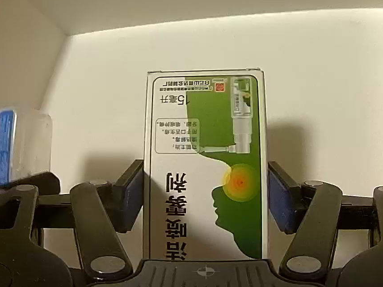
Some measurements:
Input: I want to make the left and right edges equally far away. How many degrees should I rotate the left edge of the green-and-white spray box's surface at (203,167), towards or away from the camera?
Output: turn it 5° towards the camera
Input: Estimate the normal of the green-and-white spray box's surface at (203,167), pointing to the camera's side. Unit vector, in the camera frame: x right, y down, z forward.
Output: (-0.12, -0.17, -0.98)
